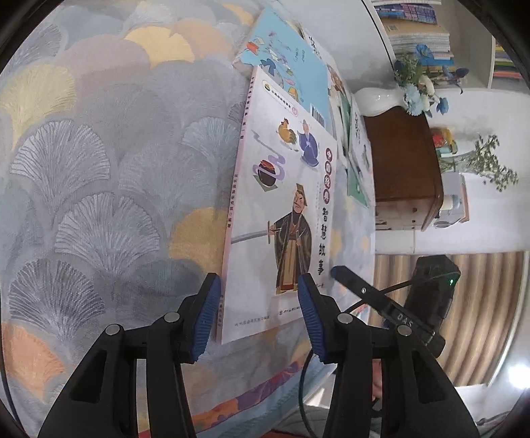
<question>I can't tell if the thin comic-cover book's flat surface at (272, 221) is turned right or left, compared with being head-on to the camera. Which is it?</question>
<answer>right</answer>
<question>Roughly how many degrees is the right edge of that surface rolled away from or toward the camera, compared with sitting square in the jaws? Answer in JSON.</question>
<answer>{"direction": "away", "degrees": 47}</answer>
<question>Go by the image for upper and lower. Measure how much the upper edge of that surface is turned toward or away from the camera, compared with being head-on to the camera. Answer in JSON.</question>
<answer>{"direction": "away", "degrees": 3}</answer>
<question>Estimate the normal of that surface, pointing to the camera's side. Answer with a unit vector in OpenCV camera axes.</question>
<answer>x=0.76, y=-0.04, z=-0.65</answer>
